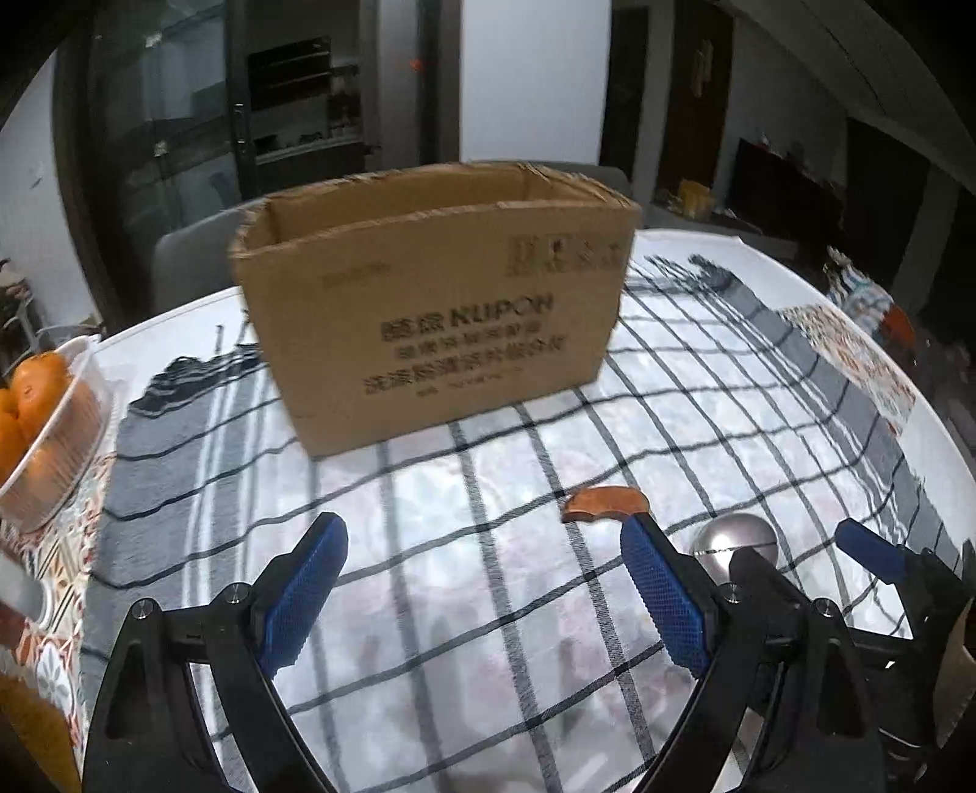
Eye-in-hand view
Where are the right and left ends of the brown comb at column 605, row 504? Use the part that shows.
column 649, row 499 and column 561, row 508
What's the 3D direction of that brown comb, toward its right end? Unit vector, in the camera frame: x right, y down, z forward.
x=1.00, y=-0.03, z=0.04
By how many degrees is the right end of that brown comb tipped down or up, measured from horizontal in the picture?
up by 6°
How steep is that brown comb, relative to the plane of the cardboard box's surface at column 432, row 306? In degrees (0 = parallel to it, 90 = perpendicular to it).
19°
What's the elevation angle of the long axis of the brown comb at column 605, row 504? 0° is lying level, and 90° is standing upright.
1°
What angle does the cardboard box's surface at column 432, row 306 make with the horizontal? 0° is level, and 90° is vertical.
89°
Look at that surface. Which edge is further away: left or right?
the right edge
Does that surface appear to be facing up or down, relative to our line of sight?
down
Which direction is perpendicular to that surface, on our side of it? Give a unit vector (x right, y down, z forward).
x=0.37, y=0.67, z=-0.65
